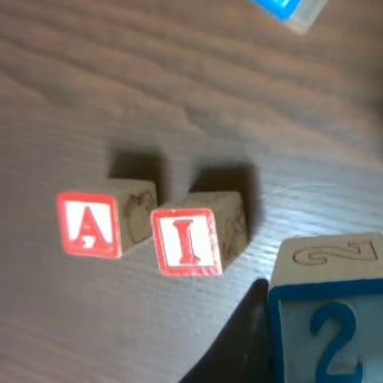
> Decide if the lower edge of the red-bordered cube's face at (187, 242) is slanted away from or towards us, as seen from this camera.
away from us
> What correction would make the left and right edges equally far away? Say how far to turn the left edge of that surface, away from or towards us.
turn it towards us by 31 deg
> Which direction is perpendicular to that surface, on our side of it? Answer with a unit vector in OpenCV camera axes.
x=-0.48, y=0.24, z=-0.84
